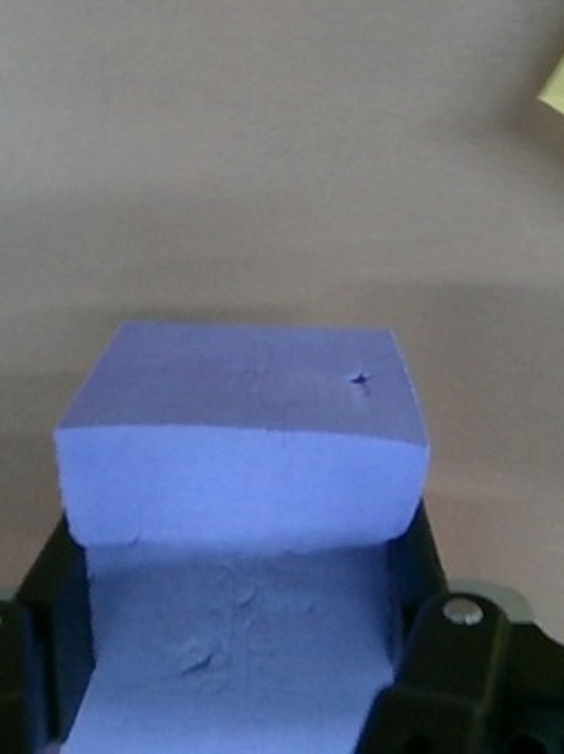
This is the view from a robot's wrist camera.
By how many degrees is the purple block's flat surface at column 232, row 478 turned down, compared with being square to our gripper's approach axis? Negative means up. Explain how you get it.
Normal (right, down, forward): x=0.00, y=0.37, z=-0.93
Fingers: x=0.01, y=-0.29, z=0.96
Result: 5
